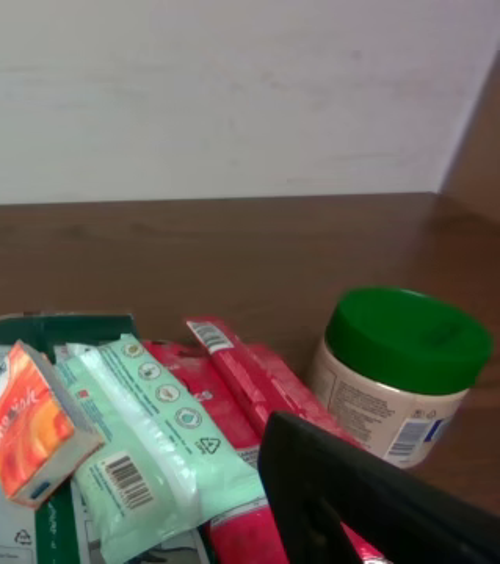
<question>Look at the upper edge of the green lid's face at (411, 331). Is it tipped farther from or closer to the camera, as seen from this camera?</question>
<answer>Farther.</answer>
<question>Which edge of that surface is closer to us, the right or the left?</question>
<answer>Left.</answer>
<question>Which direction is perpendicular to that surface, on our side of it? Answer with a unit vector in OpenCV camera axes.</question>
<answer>(0.18, -0.84, -0.51)</answer>
